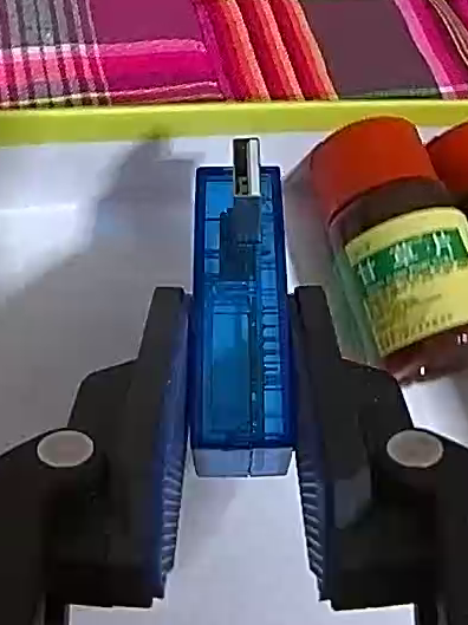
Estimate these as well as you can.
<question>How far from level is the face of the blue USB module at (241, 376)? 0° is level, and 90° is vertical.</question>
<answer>21°</answer>
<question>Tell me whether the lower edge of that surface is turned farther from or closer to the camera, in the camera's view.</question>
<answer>Closer</answer>
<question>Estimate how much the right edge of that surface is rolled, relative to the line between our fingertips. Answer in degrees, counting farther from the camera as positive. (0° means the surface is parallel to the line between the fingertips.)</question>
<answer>-6</answer>
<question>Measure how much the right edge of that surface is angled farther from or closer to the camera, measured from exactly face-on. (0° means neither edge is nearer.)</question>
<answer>Closer by 5°</answer>
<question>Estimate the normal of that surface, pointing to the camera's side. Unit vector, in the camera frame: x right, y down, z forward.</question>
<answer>[-0.09, -0.41, -0.91]</answer>
